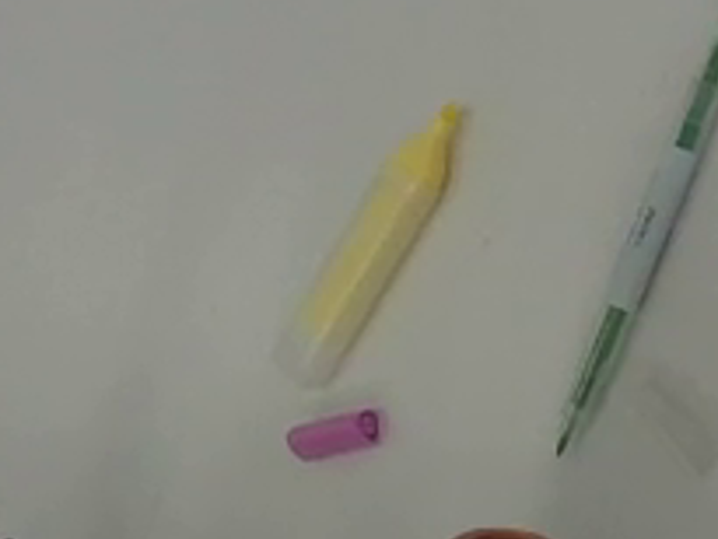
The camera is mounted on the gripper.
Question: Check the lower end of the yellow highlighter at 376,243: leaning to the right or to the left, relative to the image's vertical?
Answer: left

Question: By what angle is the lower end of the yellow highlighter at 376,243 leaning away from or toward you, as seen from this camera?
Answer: away by 5 degrees

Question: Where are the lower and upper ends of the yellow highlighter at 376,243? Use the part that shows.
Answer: 296,379 and 457,104

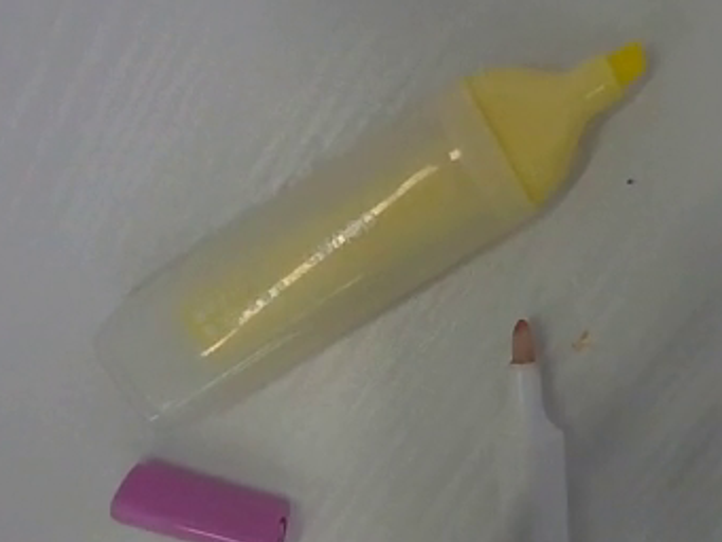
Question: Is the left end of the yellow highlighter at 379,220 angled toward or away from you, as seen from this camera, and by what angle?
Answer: away by 14 degrees

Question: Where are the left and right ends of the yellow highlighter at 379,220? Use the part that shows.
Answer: 122,387 and 643,52

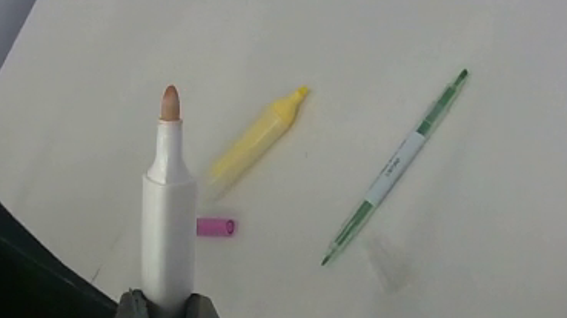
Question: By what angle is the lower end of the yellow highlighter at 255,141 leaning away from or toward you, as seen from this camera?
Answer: away by 5 degrees

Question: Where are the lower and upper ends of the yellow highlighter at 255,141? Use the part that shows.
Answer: 205,193 and 307,88

